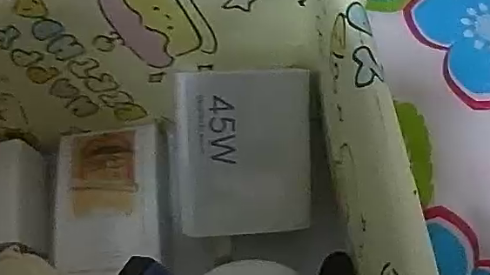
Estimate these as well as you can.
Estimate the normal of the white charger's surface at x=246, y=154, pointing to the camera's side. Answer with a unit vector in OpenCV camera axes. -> [0.08, 0.19, -0.98]
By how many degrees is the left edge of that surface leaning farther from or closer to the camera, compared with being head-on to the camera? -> Closer by 5°
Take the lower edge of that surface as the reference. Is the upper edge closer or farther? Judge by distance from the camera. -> Closer
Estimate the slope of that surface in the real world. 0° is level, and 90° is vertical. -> 43°
